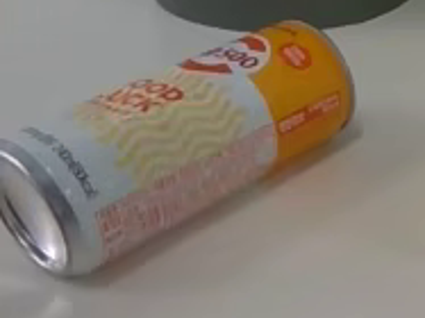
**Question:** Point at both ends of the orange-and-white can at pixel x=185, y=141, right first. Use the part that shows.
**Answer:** x=342, y=60 and x=11, y=231

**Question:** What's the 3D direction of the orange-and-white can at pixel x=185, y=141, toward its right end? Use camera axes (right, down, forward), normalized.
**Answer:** x=0.76, y=-0.44, z=0.48

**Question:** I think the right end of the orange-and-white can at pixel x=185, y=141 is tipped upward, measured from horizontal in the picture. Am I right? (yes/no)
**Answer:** Yes.

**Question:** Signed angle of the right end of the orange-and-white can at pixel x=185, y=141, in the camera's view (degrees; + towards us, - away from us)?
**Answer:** -29

